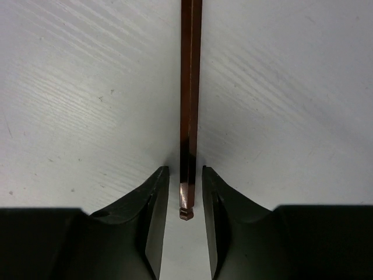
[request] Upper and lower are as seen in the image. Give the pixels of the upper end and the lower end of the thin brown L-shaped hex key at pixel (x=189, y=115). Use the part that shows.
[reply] (x=191, y=0) and (x=186, y=220)
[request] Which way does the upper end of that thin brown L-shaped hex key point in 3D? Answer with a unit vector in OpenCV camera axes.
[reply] [0.02, -0.90, -0.43]
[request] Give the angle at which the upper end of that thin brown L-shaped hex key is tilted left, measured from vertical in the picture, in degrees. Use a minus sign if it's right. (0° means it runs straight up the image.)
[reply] -1
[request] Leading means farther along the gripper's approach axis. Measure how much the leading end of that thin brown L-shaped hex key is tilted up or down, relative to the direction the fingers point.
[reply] up by 66 deg
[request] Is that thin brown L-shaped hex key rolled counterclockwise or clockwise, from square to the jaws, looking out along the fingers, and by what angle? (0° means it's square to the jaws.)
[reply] clockwise by 2 deg
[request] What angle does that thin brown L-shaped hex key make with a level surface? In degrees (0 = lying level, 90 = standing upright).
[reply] 1 deg
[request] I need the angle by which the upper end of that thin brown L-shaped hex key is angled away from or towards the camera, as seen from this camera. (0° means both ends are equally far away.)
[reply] towards the camera by 23 deg
